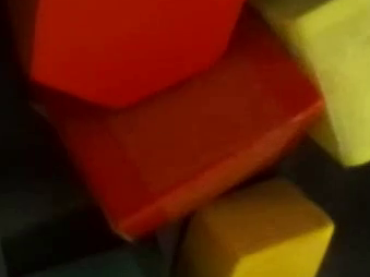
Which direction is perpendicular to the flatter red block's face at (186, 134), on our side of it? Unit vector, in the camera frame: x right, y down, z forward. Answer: x=-0.08, y=-0.34, z=-0.94
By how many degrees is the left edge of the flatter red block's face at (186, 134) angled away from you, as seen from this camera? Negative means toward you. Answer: 5
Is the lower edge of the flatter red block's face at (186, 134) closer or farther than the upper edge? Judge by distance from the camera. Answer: closer
